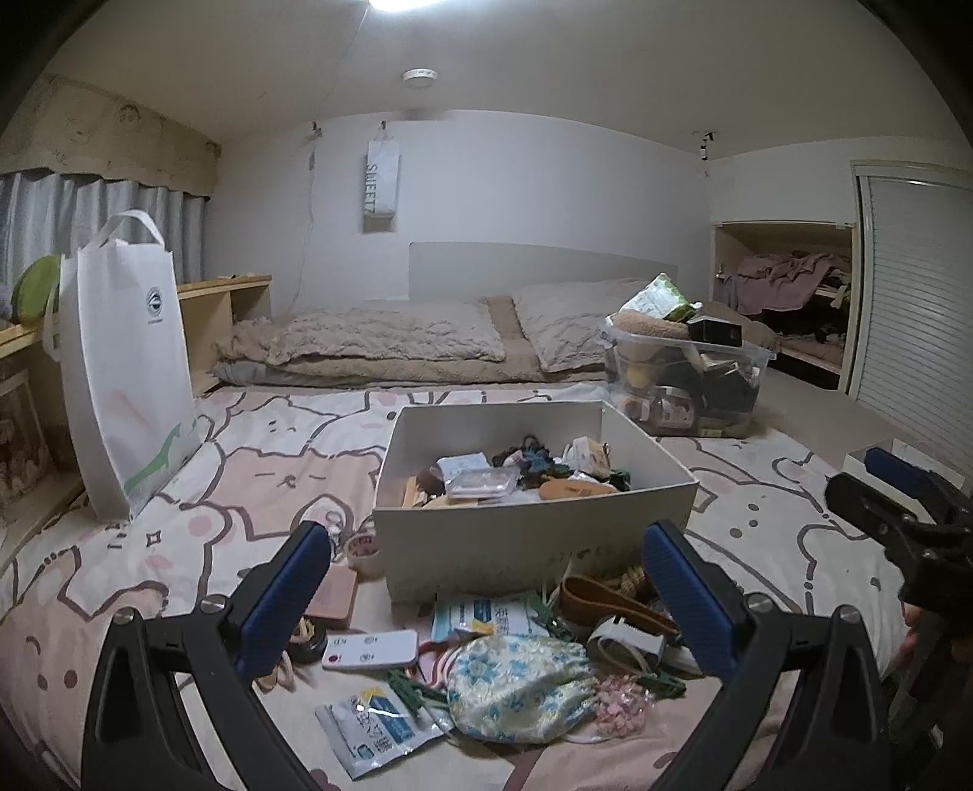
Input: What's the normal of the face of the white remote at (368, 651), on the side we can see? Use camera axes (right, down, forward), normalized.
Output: [-0.19, -0.96, -0.19]
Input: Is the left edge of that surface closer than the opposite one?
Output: no
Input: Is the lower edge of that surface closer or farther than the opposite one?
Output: closer
